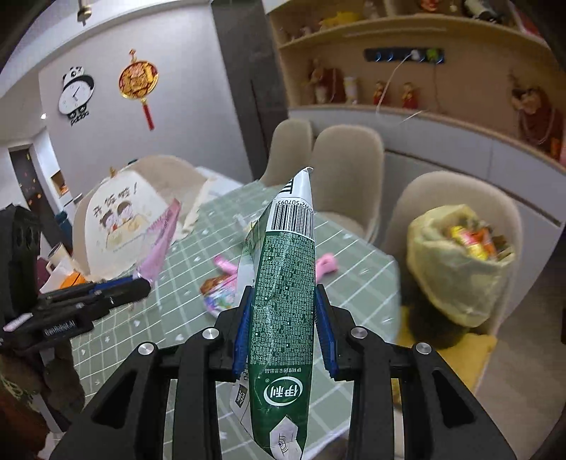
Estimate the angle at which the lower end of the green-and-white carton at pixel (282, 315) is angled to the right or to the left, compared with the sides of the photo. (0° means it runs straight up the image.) left by 3°
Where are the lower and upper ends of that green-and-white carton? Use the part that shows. (273, 459) and (290, 166)
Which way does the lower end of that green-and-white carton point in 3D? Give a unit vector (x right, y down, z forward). x=-0.06, y=0.89, z=-0.45
